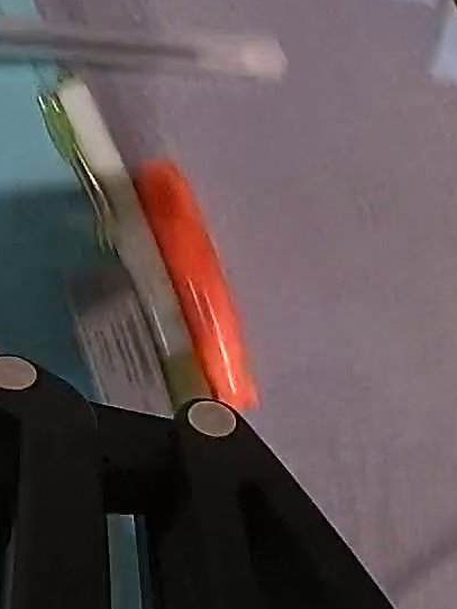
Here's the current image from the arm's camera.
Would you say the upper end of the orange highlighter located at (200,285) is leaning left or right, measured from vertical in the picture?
left
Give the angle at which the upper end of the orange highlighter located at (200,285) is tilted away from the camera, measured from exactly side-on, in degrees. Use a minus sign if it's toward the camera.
-1
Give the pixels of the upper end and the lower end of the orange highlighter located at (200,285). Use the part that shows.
(150,159) and (241,414)
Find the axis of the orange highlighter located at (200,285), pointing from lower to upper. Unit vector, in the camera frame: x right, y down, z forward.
x=-0.39, y=-0.92, z=-0.05
